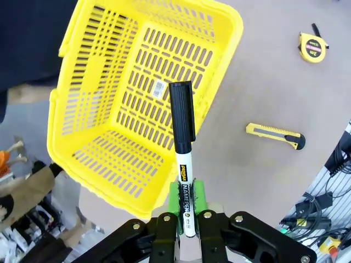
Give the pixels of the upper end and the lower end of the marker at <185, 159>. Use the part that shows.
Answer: <181, 81> and <188, 237>
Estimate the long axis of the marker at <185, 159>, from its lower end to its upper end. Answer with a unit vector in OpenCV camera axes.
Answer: [-0.06, -0.98, -0.19]
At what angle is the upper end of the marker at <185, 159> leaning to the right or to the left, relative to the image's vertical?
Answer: Left by 2°
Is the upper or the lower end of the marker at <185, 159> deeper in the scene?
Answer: Lower
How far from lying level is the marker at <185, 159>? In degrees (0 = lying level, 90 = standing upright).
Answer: 5°
